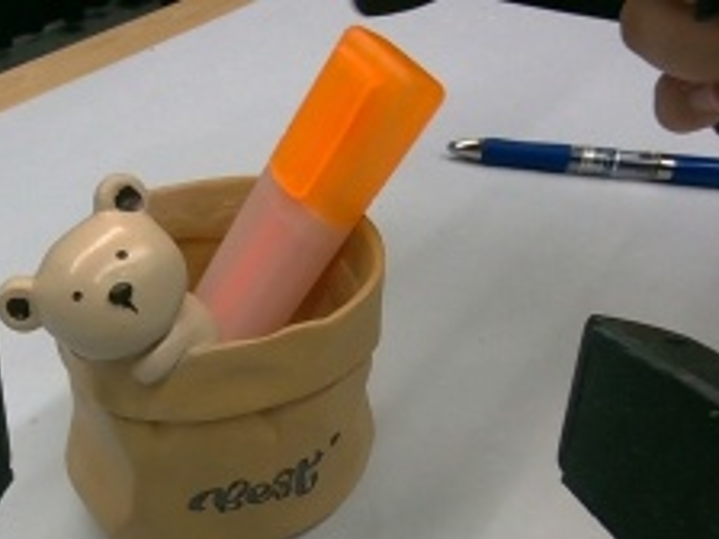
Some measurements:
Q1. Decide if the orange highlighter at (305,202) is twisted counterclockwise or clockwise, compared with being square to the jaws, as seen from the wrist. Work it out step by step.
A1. Ends: lower (220,336); upper (400,51)
Axis, upper to lower (right, down, forward): x=-0.55, y=0.76, z=0.34
Fingers: x=-0.17, y=-0.14, z=0.97
Result: Clockwise.

